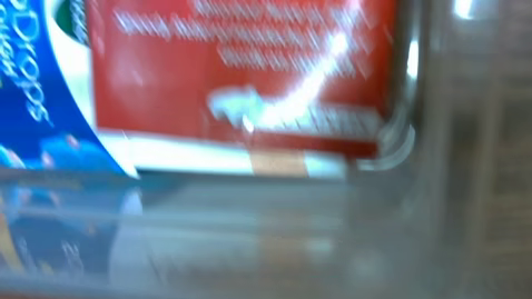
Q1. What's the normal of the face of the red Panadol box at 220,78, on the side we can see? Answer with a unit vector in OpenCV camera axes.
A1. x=-0.39, y=0.16, z=-0.91

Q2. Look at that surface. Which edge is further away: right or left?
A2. the left edge

